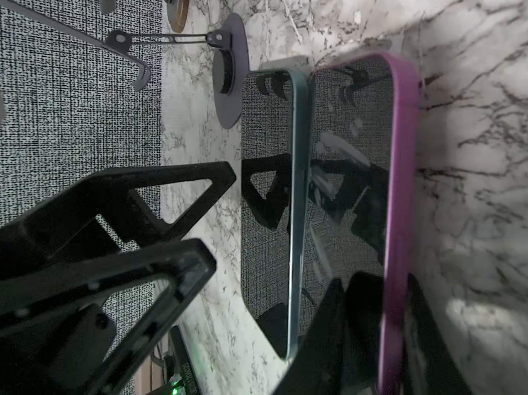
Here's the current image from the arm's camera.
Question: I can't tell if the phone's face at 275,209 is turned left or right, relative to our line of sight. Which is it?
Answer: left

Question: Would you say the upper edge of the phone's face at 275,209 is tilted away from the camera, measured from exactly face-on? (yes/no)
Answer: no

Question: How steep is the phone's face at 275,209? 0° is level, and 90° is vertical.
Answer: 1 degree

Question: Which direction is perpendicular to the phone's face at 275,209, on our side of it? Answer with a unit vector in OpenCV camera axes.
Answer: (-0.91, 0.14, -0.38)

